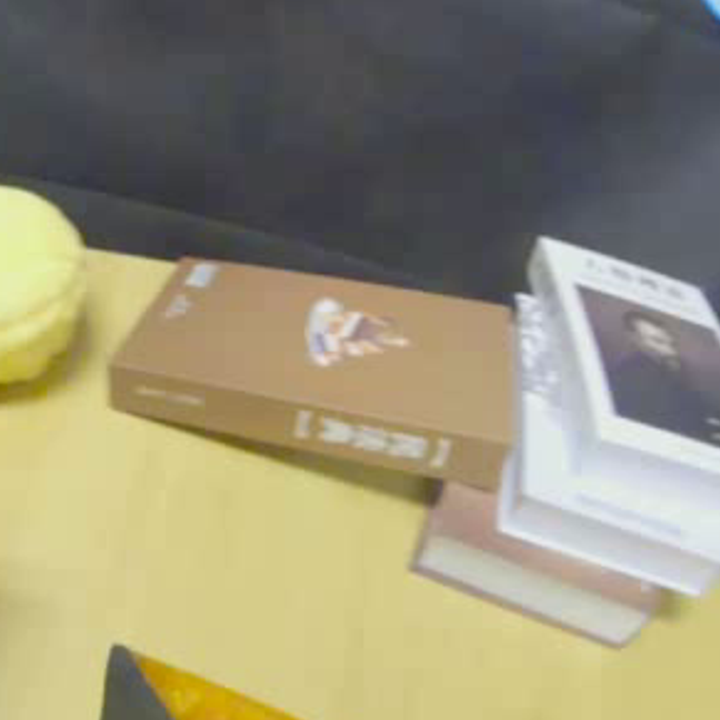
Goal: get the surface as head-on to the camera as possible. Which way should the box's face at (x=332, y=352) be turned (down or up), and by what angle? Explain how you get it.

Normal (right, down, forward): [0.12, -0.80, -0.58]
Result: Turn it down by 54°.

